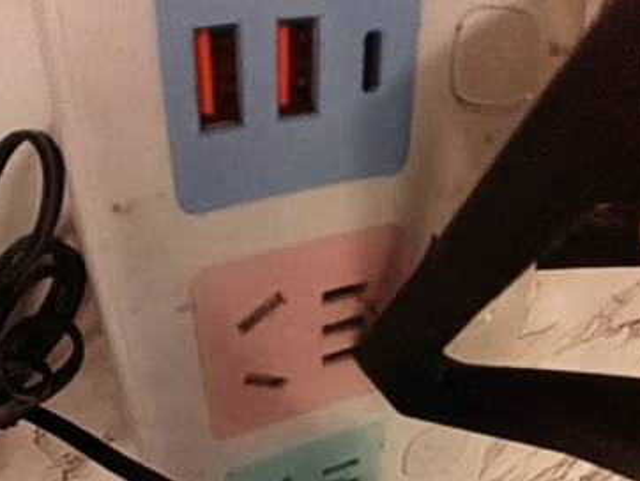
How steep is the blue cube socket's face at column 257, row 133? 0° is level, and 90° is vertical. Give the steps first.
Normal (right, down, forward): (0.33, 0.43, -0.84)
Up: (0.42, 0.44, -0.79)
Result: 6 deg
